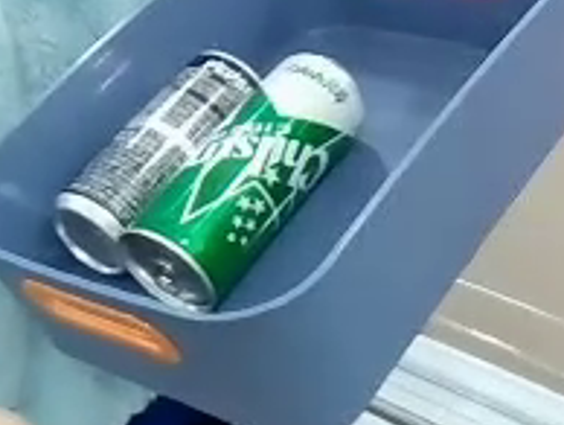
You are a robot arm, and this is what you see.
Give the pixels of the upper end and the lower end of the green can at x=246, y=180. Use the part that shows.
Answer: x=345, y=70 and x=152, y=294
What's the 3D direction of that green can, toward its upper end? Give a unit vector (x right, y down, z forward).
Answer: x=0.55, y=-0.69, z=0.47
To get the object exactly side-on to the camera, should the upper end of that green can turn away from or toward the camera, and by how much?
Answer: Turn it toward the camera by 29°.
